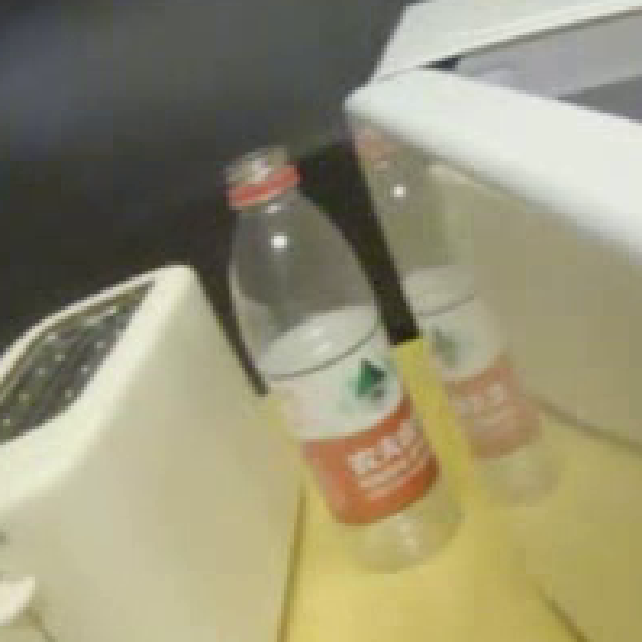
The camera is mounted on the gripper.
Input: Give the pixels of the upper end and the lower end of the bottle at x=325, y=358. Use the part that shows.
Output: x=250, y=153 and x=422, y=558
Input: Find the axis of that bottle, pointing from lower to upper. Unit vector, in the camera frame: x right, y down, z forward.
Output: x=-0.37, y=-0.91, z=-0.18
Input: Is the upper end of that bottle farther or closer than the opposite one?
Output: Closer.
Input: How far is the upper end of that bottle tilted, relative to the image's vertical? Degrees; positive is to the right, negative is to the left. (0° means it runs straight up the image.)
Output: -23
